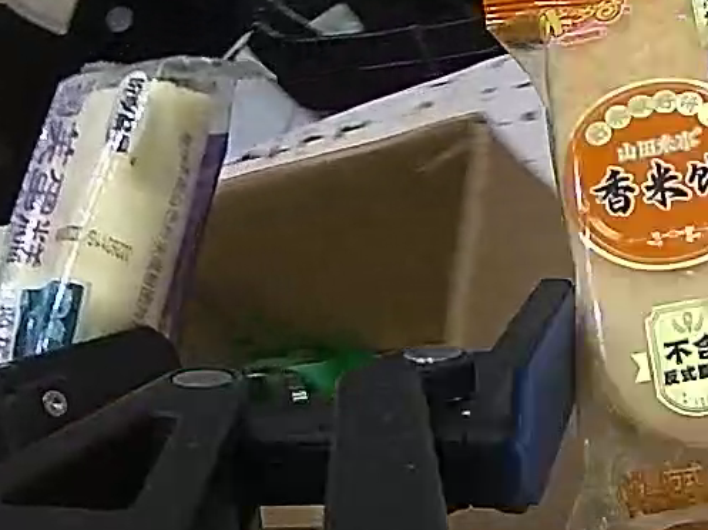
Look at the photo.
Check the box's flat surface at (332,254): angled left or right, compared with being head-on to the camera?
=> Left.
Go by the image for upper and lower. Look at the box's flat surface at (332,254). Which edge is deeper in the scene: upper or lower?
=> Lower.
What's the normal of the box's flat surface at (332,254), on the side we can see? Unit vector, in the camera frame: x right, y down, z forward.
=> (-0.28, 0.75, -0.61)
